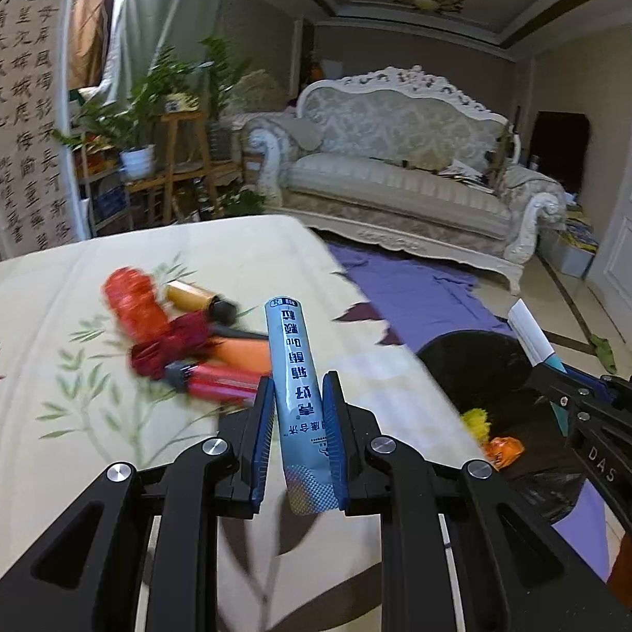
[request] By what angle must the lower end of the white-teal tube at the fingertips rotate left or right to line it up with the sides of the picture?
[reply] Turn it left by 7°.
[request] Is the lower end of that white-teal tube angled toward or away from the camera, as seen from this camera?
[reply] Toward the camera.
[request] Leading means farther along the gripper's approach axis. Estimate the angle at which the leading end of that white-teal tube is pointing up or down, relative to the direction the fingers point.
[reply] Up by 39°.
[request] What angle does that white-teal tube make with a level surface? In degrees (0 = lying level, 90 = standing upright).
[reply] 16°.
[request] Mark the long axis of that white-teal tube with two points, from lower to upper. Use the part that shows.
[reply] (310, 514) and (284, 296)
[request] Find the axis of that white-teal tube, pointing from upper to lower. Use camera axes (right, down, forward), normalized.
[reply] x=0.14, y=0.82, z=-0.56
